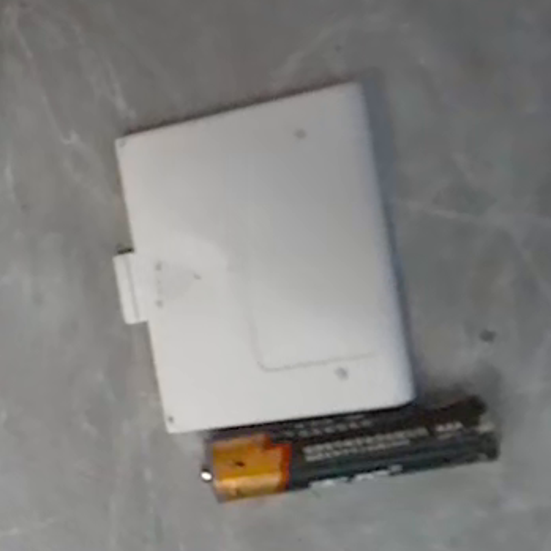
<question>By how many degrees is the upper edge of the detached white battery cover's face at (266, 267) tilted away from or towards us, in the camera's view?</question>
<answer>towards by 6 degrees</answer>
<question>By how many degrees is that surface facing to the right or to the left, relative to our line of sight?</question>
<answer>right by 2 degrees</answer>
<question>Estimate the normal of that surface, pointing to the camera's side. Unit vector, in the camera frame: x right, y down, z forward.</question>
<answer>[0.05, 0.10, -0.99]</answer>
